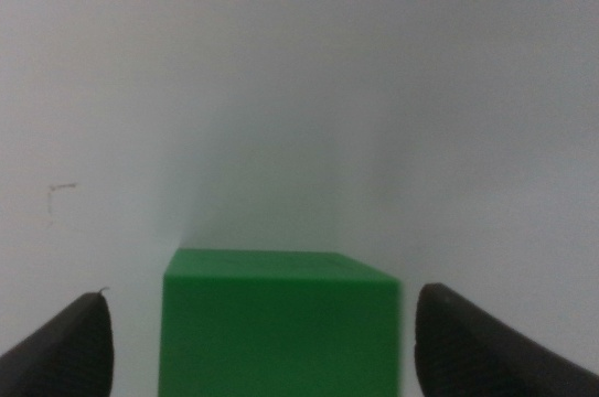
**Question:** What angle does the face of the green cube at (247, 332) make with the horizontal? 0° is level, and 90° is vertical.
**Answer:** 1°

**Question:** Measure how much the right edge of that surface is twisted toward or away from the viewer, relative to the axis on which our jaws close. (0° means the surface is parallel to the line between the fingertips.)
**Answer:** 5° away from the viewer

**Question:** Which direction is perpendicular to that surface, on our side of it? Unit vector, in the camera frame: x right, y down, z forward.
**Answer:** x=0.18, y=-0.03, z=-0.98

